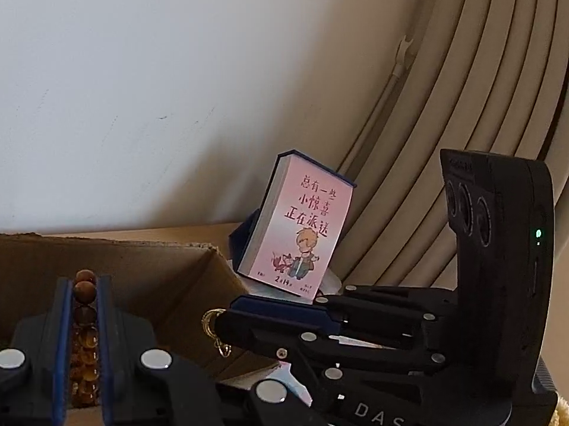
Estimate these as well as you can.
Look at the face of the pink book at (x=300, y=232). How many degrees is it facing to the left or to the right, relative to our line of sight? To the right by 29°.
